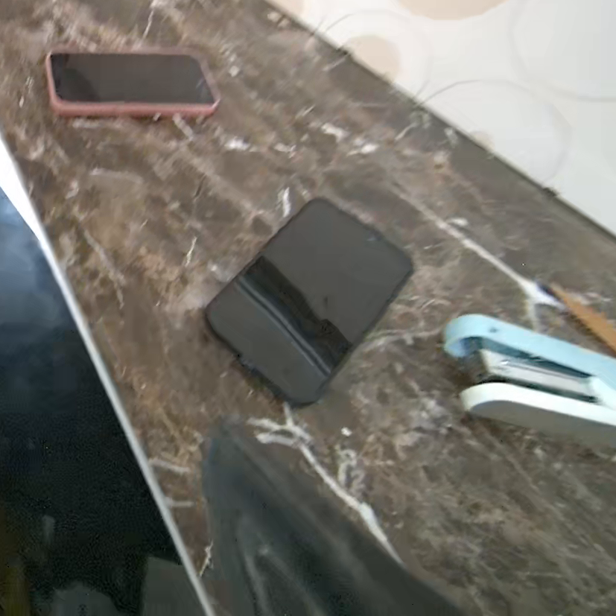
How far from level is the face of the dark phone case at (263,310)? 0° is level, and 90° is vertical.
3 degrees

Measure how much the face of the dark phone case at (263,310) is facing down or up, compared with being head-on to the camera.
up by 29 degrees

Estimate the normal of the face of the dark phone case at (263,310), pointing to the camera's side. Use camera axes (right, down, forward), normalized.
x=0.42, y=-0.46, z=-0.78

